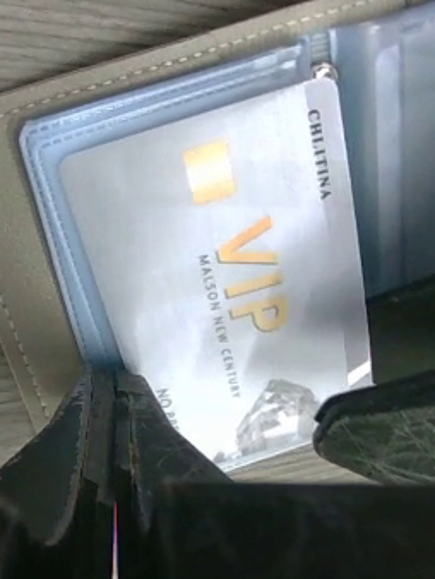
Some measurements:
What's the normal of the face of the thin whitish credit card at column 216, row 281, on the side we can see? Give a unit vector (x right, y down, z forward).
[0.31, 0.37, -0.88]
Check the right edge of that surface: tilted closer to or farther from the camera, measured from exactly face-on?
Farther
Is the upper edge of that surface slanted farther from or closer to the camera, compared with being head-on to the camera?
Closer
